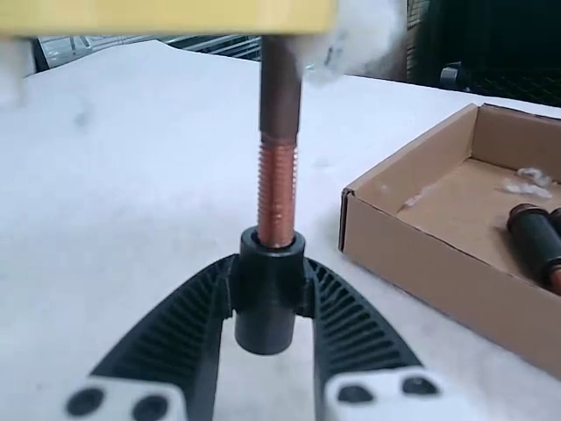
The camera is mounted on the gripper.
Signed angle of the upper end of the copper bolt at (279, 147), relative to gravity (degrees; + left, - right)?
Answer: -7
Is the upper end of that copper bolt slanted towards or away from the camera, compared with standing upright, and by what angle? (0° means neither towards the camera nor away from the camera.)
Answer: 9 degrees away
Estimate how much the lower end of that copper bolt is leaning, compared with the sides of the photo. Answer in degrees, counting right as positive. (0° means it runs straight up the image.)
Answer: -2
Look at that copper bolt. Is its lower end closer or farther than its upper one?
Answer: farther
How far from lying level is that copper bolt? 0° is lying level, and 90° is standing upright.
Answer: 79 degrees
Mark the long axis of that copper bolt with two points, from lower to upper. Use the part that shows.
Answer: (276, 247) and (282, 36)
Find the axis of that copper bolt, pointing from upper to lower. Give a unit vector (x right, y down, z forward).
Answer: [-0.03, 0.90, 0.43]
